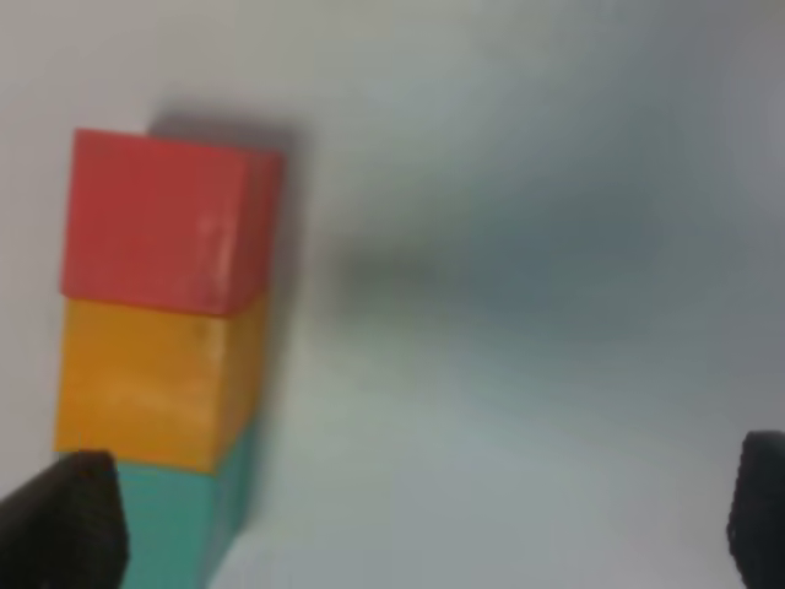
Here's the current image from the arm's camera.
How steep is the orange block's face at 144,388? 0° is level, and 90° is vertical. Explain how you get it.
Normal (right, down, forward): [-0.04, 0.11, -0.99]
Up: [-0.06, 0.16, -0.98]
Result: 3 deg
